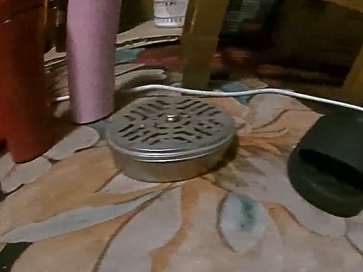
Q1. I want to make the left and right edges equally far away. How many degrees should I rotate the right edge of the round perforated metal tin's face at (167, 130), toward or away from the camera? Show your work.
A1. Normal (right, down, forward): (0.04, -0.85, -0.52)
Result: Turn it toward the camera by 1°.

